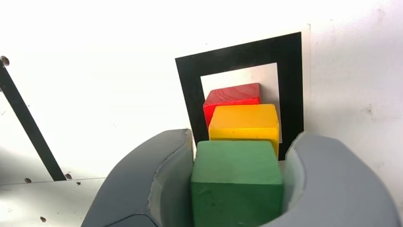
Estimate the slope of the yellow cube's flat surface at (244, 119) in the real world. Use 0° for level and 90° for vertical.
88 degrees
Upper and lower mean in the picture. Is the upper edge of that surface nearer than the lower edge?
no
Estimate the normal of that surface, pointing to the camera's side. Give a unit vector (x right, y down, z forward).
[-0.12, -0.92, -0.37]
